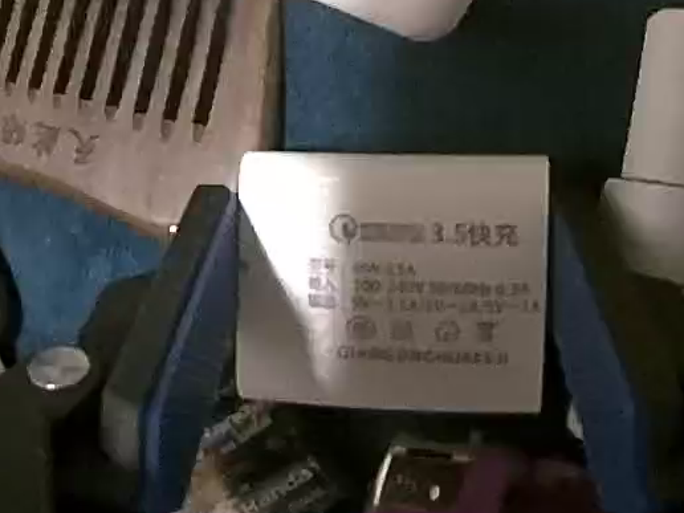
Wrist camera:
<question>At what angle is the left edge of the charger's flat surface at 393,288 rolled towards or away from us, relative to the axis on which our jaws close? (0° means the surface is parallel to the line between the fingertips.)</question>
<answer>Away from us by 10 degrees</answer>
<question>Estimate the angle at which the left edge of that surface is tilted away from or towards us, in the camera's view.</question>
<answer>Away from us by 9 degrees</answer>
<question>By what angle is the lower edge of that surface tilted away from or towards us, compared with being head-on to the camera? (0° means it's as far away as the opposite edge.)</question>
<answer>Away from us by 14 degrees</answer>
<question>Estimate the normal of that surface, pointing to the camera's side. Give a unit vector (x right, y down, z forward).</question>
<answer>x=-0.22, y=0.21, z=-0.95</answer>
